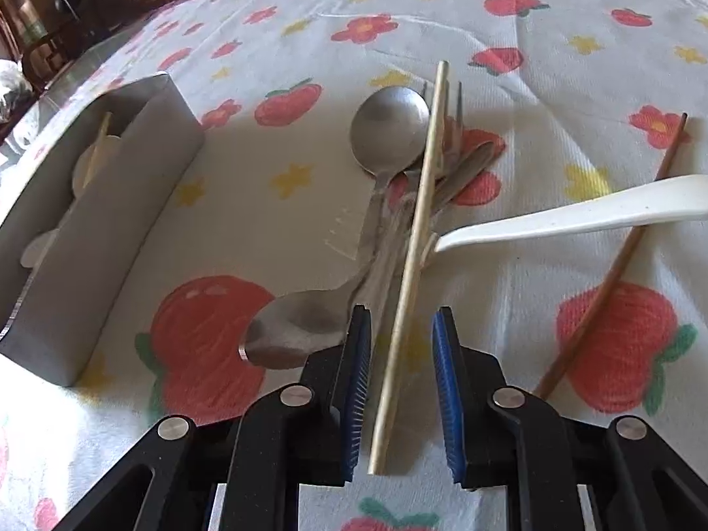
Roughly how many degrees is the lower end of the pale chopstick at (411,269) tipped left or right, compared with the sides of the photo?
left by 10 degrees
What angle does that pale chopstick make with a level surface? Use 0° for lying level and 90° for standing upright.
6 degrees
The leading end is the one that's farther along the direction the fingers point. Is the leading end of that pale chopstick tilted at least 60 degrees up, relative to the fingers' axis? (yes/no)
no
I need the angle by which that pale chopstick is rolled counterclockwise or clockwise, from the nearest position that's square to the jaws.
clockwise by 14 degrees
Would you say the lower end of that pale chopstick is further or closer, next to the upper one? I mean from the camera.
closer
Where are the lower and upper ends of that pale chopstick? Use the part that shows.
(373,474) and (446,61)
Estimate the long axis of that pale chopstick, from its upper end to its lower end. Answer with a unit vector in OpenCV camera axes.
(-0.22, 0.90, -0.37)
